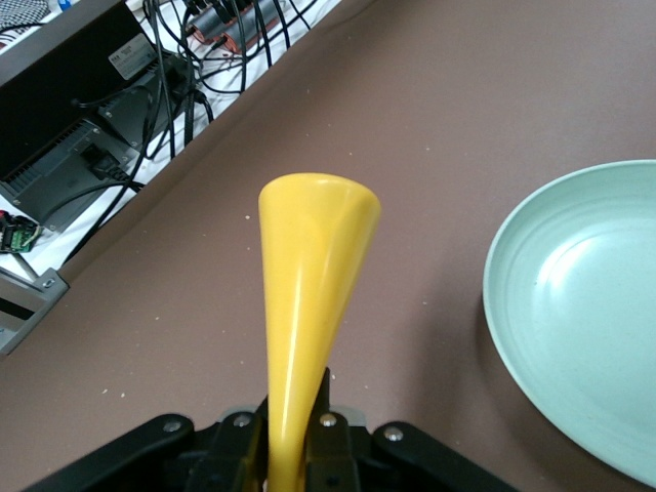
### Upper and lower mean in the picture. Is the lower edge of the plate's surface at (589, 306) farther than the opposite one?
nope

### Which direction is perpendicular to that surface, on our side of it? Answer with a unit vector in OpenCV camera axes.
[-0.26, -0.52, -0.82]

